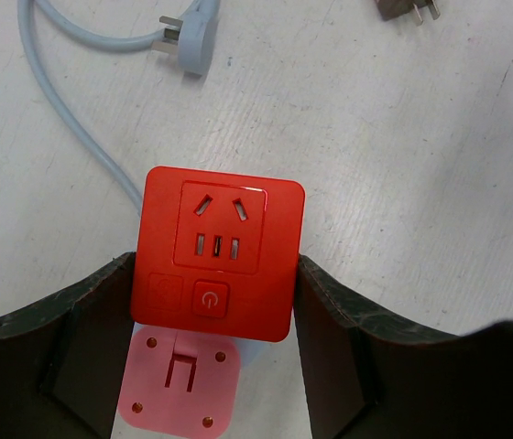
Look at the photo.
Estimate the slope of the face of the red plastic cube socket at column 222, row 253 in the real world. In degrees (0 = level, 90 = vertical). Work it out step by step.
Normal (right, down, forward): [0.04, -0.06, -1.00]
Up: [0.08, -0.03, -1.00]
Result: 3°
